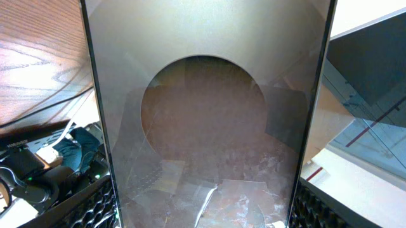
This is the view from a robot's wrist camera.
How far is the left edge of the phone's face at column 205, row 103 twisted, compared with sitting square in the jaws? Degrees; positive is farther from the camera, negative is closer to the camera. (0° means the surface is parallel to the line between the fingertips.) 0
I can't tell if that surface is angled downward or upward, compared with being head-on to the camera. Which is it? Downward.
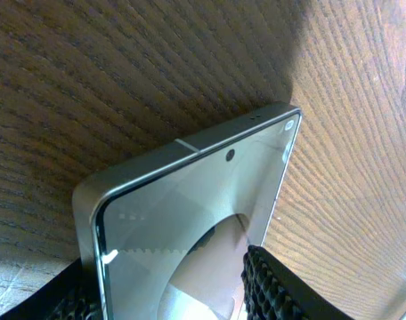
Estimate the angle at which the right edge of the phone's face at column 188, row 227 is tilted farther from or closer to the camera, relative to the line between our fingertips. 39 deg farther from the camera.
